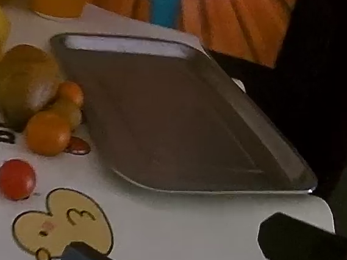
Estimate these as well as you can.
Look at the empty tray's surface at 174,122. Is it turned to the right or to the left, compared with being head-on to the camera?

to the right

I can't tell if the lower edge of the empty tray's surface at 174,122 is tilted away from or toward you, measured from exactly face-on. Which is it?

toward me

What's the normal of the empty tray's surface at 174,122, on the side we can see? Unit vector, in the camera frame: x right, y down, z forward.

[0.30, -0.85, -0.43]

